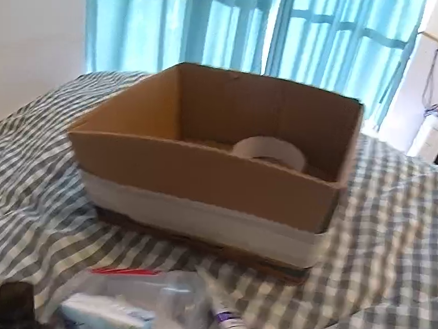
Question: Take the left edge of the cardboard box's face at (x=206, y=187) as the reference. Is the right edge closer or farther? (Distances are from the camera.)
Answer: Closer

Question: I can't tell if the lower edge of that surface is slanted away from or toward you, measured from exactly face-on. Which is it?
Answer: Away from me

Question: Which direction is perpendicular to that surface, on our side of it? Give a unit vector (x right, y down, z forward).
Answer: x=-0.38, y=0.50, z=-0.77

